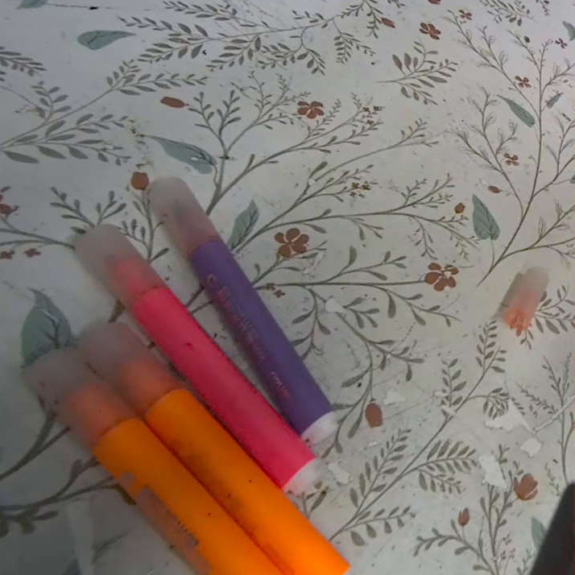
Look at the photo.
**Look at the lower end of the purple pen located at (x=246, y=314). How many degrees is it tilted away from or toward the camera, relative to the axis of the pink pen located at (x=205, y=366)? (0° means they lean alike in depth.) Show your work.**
Ends: lower (x=325, y=439); upper (x=160, y=178)
Axis, upper to lower (right, down, forward): (0.48, 0.78, -0.40)
Other ends: lower (x=310, y=488); upper (x=88, y=230)
Other axis, upper to lower: (0.59, 0.73, -0.35)
Result: 3 deg toward

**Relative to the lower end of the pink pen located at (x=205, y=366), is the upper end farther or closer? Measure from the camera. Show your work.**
Ends: upper (x=88, y=230); lower (x=310, y=488)
Axis, lower to upper (right, down, forward): (-0.59, -0.73, 0.35)
Result: farther

